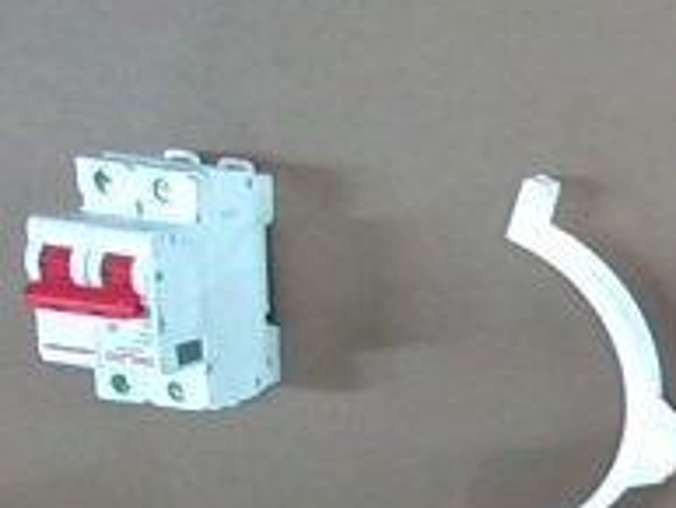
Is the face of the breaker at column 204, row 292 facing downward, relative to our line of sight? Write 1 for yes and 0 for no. 1
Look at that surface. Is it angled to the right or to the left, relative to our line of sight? right
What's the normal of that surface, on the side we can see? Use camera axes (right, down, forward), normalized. x=0.86, y=0.10, z=-0.50
